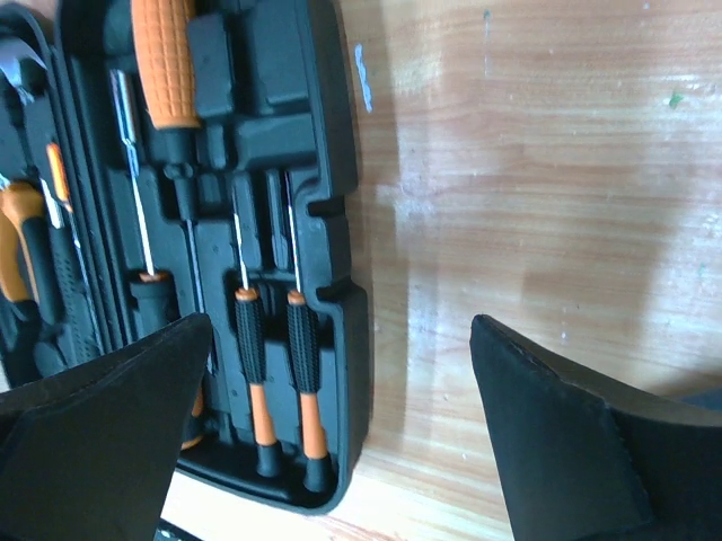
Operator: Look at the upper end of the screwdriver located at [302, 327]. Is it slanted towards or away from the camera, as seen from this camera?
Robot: towards
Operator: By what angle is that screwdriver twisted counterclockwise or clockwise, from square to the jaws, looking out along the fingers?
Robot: 5 degrees counterclockwise
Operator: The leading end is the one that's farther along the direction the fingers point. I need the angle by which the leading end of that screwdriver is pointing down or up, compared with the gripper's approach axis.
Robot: 52 degrees up
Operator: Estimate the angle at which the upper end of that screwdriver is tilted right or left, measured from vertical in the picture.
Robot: 6 degrees left
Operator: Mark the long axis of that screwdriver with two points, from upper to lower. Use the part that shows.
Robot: [287, 173] and [318, 492]
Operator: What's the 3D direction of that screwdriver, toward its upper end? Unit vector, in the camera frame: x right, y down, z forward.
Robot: [-0.06, -0.98, -0.20]
